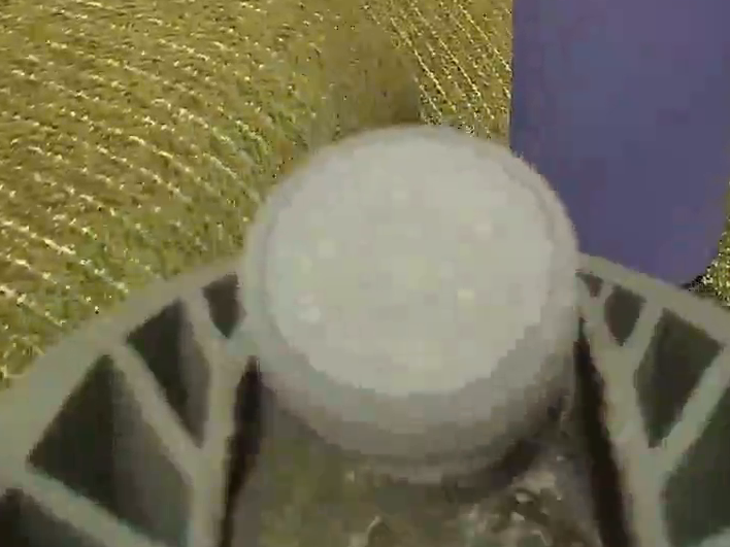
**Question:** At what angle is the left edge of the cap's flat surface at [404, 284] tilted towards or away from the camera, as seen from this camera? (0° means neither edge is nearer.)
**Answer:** 1 degree away from the camera

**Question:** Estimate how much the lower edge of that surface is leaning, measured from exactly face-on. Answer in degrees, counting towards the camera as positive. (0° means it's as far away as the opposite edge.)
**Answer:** 19

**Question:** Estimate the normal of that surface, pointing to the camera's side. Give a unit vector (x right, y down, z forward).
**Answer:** [-0.04, -0.33, -0.94]

